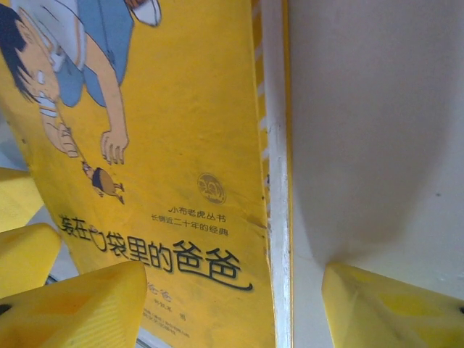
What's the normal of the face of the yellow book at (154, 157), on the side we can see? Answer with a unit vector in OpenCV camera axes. x=-0.48, y=0.44, z=-0.76
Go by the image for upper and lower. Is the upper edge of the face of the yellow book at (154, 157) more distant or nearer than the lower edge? nearer
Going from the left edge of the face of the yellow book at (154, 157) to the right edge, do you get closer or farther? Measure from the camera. closer
